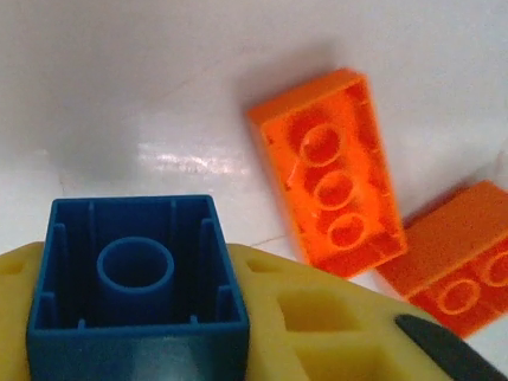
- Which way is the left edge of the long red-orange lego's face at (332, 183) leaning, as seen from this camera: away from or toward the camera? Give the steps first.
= Normal (right, down, forward): (0.40, 0.47, -0.78)
Result: toward the camera
